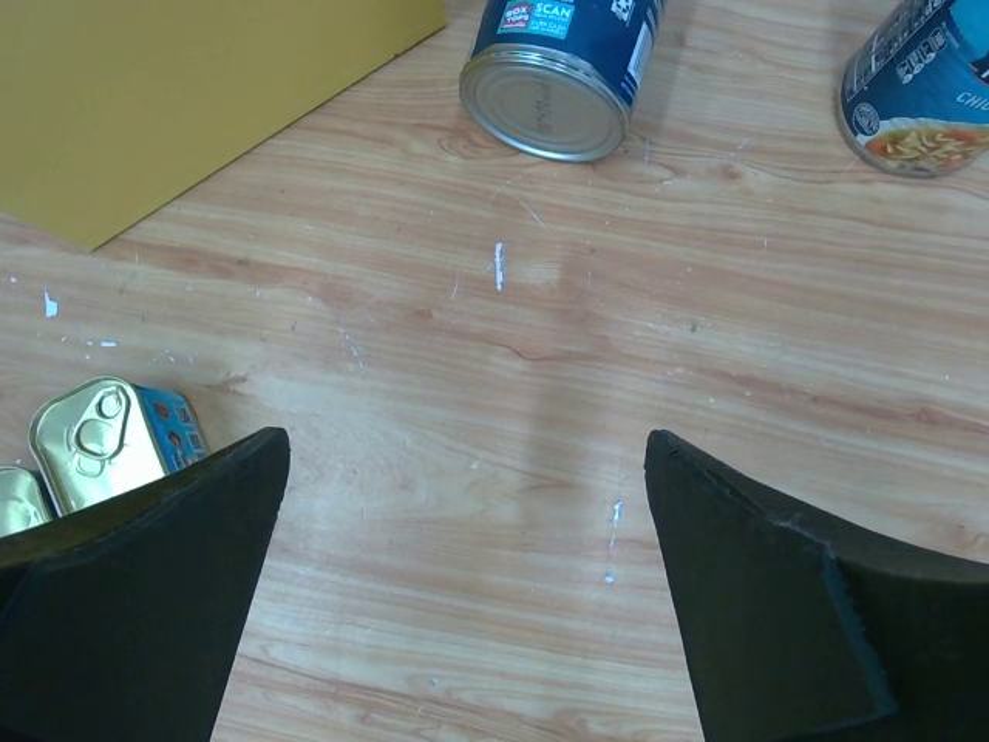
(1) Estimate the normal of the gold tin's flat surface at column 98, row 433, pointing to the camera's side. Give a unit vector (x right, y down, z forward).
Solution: (-0.05, -0.09, -0.99)
